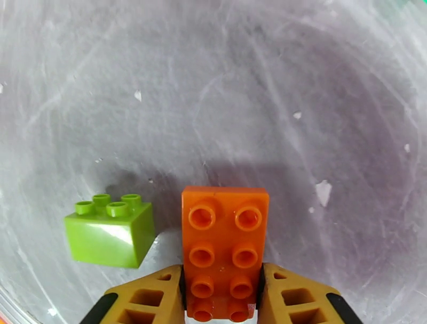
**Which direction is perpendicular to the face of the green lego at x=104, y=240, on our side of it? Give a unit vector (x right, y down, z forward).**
[0.03, 0.07, -1.00]

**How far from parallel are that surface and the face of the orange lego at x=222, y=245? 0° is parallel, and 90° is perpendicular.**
4 deg

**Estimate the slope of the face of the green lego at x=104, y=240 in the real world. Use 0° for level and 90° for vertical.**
1 deg

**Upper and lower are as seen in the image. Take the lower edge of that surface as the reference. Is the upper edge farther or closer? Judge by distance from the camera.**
closer

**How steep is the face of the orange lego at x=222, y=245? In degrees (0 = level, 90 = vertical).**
2 deg

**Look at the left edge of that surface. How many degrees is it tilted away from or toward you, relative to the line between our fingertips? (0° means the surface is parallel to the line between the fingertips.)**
0 deg

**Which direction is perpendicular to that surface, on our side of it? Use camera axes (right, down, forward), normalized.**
[-0.03, 0.05, -1.00]

